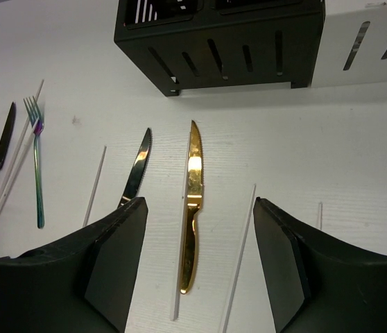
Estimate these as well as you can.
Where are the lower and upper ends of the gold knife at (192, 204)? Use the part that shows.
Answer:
(187, 294) and (197, 121)
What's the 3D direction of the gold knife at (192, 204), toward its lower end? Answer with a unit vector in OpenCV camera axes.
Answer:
x=-0.06, y=0.98, z=-0.17
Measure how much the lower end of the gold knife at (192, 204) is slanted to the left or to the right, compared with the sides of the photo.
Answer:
To the left by 3 degrees.
